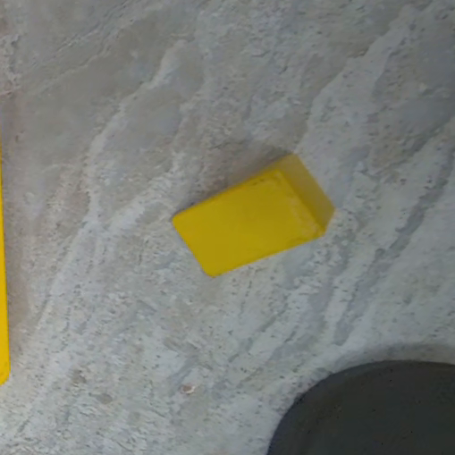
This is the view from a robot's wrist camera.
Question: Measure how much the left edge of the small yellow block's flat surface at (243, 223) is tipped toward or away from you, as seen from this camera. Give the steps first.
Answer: Normal (right, down, forward): x=-0.22, y=0.20, z=-0.96
Result: 12 deg away

